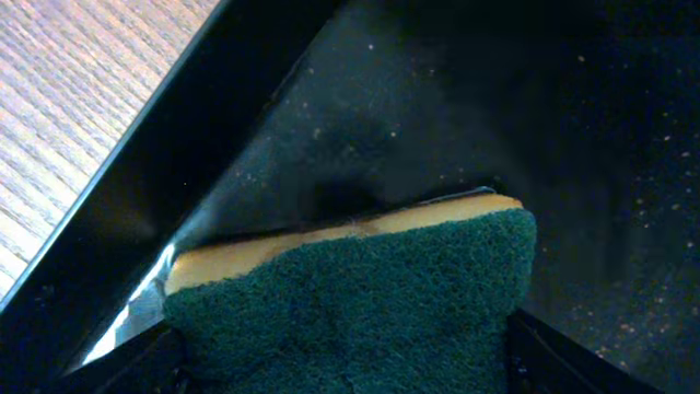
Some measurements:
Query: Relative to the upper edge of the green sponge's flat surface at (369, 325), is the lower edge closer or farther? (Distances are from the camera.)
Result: Farther
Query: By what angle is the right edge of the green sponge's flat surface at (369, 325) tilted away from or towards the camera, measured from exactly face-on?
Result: 7 degrees away from the camera
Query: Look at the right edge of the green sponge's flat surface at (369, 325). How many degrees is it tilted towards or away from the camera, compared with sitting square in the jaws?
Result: 4 degrees away from the camera
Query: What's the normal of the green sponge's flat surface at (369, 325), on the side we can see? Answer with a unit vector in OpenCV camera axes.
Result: (0.05, 0.19, -0.98)
